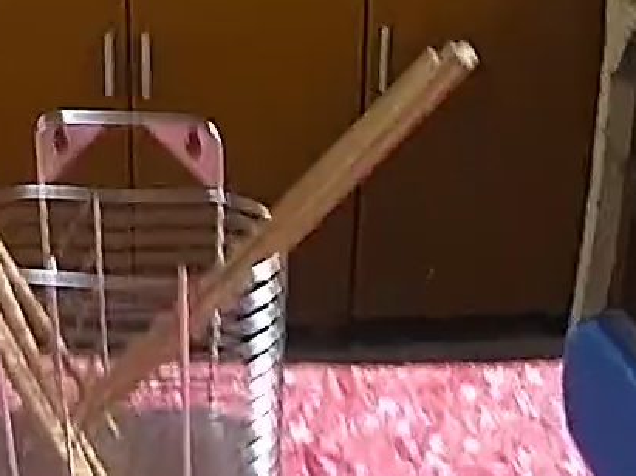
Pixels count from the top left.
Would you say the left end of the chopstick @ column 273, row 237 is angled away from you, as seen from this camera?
Yep.
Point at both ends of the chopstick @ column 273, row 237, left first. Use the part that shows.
column 71, row 423 and column 467, row 43
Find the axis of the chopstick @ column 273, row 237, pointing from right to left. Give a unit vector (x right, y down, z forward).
[-0.69, 0.65, 0.32]
